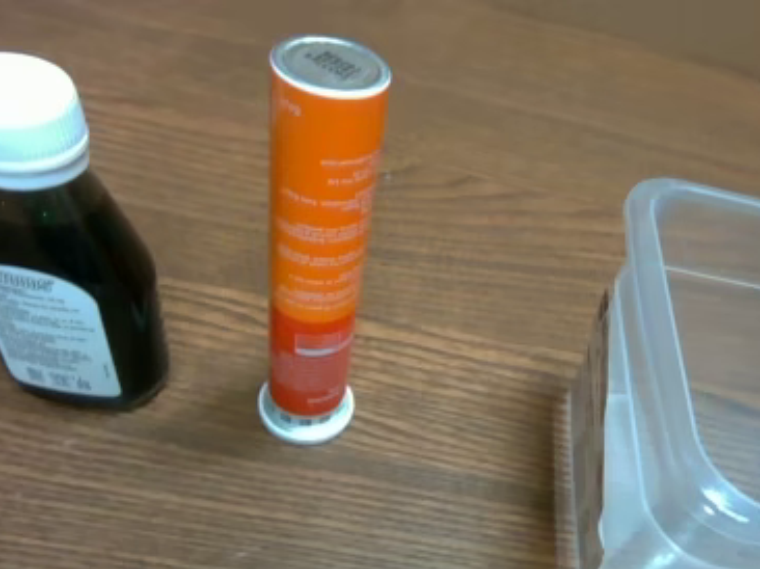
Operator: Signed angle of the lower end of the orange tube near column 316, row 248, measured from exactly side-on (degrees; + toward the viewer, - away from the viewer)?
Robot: -44
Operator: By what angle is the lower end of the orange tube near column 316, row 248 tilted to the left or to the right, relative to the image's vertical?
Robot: Left by 3°
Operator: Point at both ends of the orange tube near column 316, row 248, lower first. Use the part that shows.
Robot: column 306, row 441 and column 328, row 37
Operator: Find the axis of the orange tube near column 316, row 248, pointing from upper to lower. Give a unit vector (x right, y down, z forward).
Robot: x=-0.12, y=0.73, z=0.68
